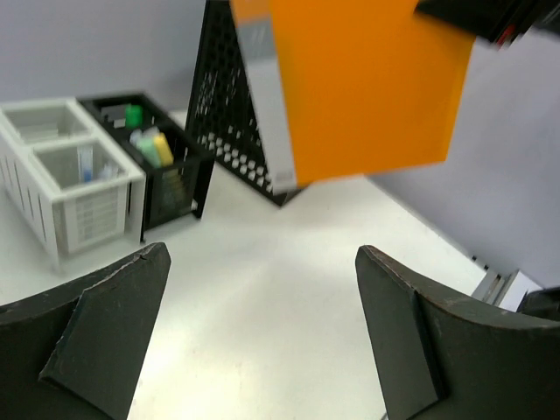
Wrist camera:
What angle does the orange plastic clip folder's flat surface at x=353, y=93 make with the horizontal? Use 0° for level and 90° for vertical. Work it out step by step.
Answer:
Normal (right, down, forward): (0.15, 0.46, -0.88)
Up: (0.31, -0.72, -0.63)
Result: 75°
